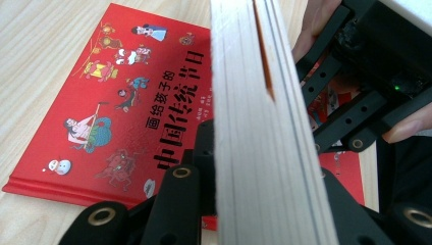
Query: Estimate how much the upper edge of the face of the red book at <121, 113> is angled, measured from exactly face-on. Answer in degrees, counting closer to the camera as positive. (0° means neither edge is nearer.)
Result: -27
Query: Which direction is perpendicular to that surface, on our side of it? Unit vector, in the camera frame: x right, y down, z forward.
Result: [0.17, -0.41, -0.90]
